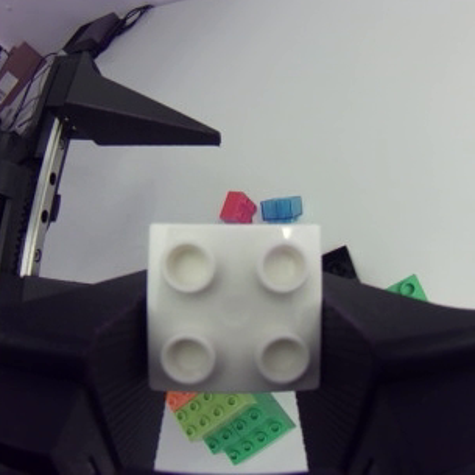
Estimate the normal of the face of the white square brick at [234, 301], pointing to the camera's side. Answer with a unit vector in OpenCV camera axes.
(0.05, -0.01, -1.00)
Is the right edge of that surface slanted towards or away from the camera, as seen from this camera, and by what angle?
2° away from the camera
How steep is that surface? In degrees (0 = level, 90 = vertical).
39°
